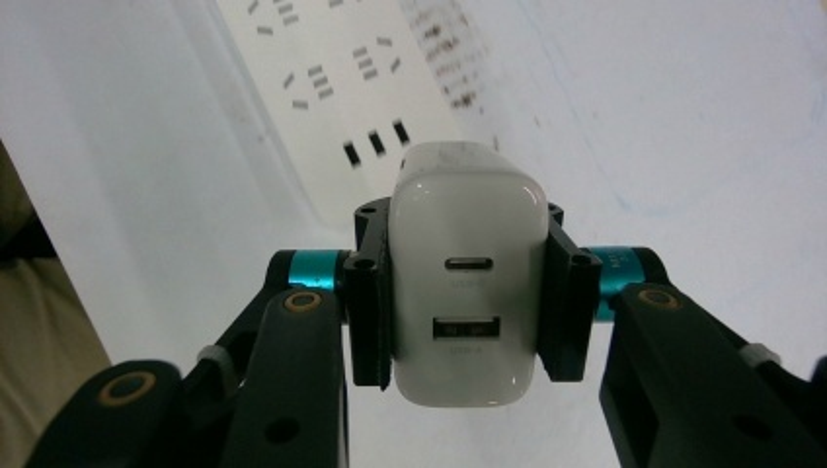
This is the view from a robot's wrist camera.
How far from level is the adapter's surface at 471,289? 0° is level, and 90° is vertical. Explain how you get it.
Normal (right, down, forward): [-0.01, 0.26, -0.96]
Up: [0.13, -0.06, -0.99]
Result: 20°.
